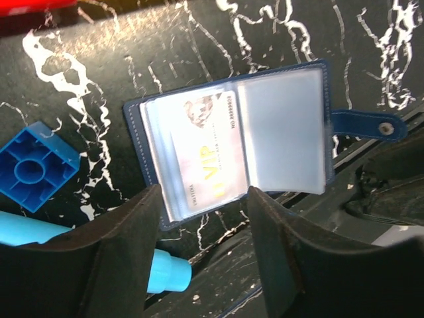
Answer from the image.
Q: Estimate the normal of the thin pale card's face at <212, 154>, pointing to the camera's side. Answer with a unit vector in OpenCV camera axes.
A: x=0.38, y=0.24, z=-0.89
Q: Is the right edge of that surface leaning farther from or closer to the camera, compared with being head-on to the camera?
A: Farther from the camera
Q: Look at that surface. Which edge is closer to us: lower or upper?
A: The upper edge
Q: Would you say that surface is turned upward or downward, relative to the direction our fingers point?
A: Upward
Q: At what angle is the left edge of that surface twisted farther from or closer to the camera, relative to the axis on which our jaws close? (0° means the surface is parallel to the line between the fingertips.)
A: 21 degrees closer to the camera
